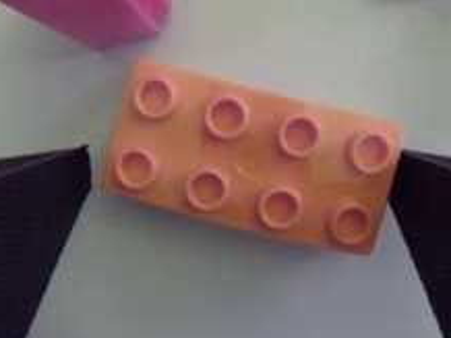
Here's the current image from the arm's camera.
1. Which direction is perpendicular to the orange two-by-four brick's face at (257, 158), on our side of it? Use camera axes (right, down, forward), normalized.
x=-0.07, y=0.09, z=-0.99
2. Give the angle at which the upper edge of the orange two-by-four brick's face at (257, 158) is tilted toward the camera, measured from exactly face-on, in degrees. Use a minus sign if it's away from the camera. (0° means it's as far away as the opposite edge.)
4
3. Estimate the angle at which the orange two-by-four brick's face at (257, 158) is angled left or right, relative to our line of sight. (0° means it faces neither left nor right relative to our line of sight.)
0°
